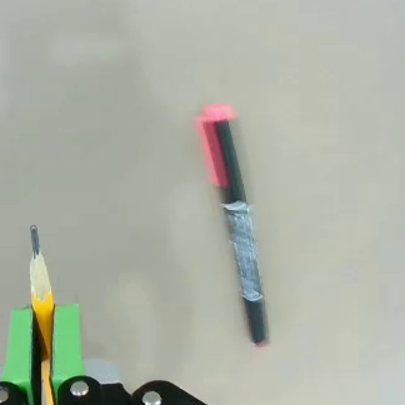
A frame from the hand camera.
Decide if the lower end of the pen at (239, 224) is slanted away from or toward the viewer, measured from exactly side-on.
away
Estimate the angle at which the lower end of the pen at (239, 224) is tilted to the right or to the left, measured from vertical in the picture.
right by 13 degrees
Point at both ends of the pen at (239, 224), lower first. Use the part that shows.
(262, 345) and (207, 106)
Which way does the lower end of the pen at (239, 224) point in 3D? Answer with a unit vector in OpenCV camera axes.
x=0.25, y=0.91, z=0.33
